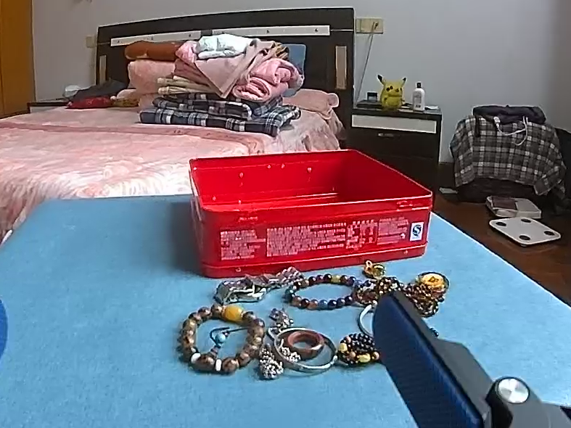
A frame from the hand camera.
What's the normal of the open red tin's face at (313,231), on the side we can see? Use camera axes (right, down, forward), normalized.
x=0.25, y=0.31, z=-0.92
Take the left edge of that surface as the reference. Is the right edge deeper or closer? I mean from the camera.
deeper
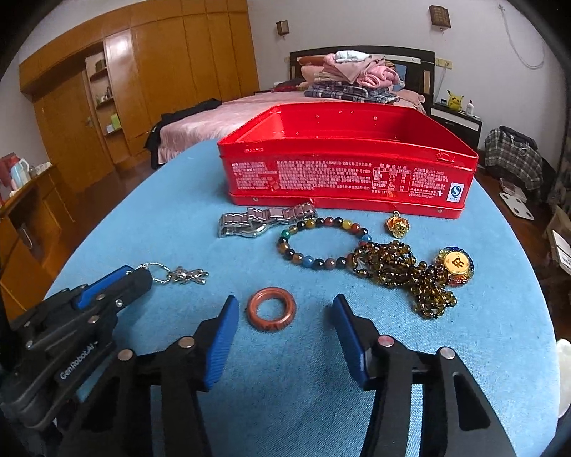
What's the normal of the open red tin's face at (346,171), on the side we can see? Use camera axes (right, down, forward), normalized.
x=-0.22, y=0.63, z=-0.74
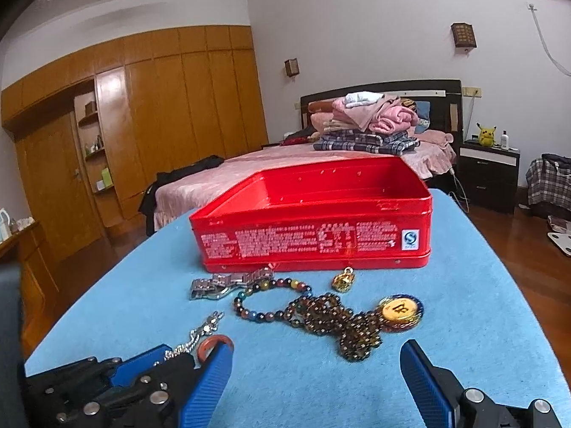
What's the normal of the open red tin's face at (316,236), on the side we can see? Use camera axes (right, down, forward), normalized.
x=-0.27, y=0.35, z=-0.90
